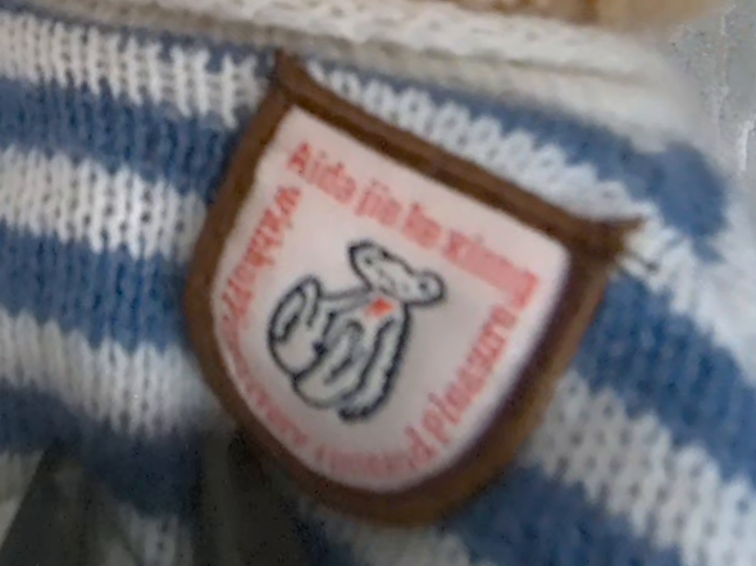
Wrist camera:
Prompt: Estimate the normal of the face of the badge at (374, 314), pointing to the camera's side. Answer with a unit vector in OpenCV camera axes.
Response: [-0.05, 0.15, -0.99]

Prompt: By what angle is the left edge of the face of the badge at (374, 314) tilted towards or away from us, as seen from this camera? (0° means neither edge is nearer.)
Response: Away from us by 3°.

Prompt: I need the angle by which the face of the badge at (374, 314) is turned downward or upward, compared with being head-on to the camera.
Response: Downward by 10°.

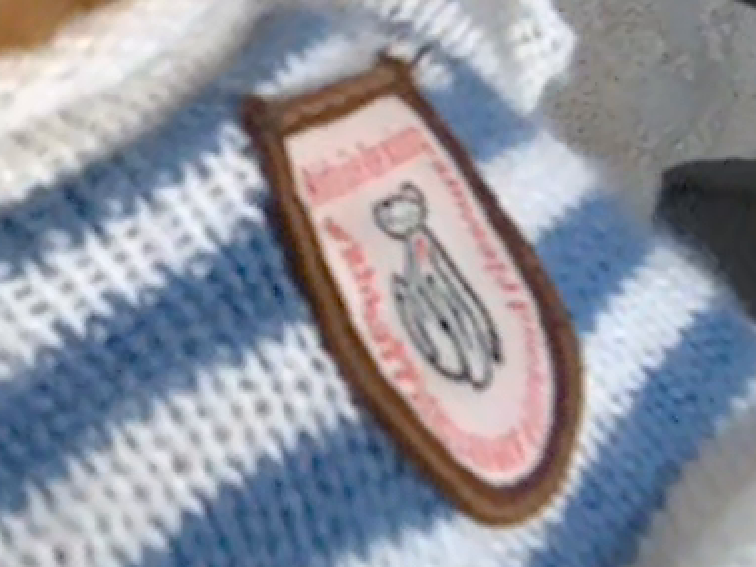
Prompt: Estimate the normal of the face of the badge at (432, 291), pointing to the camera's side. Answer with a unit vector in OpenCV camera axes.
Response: [0.73, -0.37, -0.58]

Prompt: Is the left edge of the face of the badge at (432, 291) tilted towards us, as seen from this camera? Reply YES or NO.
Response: YES

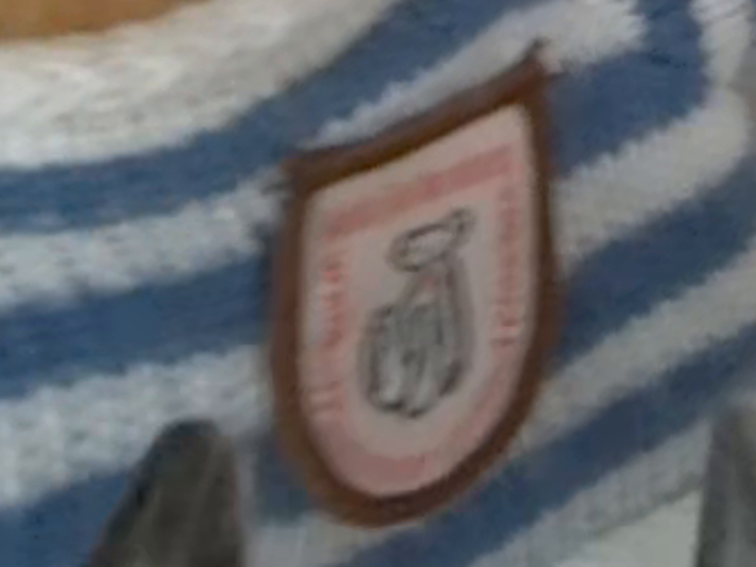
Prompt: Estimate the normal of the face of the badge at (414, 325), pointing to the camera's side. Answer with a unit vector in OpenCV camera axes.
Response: [0.41, 0.35, -0.84]

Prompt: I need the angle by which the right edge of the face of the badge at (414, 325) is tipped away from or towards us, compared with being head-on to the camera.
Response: Away from us by 28°.

